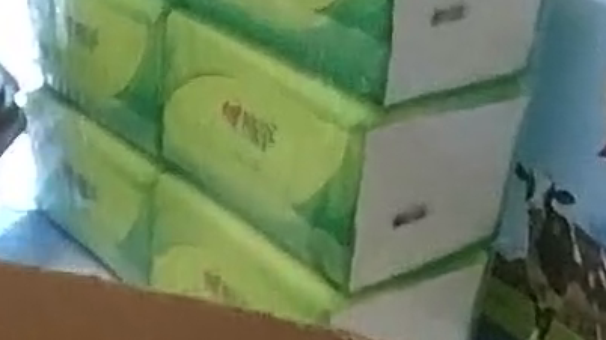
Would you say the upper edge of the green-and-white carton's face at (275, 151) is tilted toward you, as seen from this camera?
Yes.
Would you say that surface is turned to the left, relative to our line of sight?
Yes.
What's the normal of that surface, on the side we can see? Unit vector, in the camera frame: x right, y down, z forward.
(-0.76, 0.21, -0.61)
